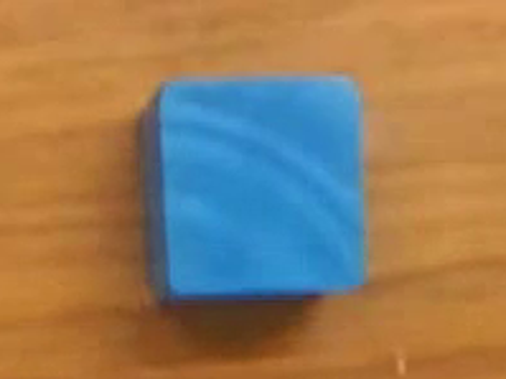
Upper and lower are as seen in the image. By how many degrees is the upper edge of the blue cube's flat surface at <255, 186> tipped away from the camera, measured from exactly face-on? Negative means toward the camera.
1
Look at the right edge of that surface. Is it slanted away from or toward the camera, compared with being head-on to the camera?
away from the camera
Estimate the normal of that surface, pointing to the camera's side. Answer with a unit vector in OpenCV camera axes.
[0.16, -0.01, -0.99]
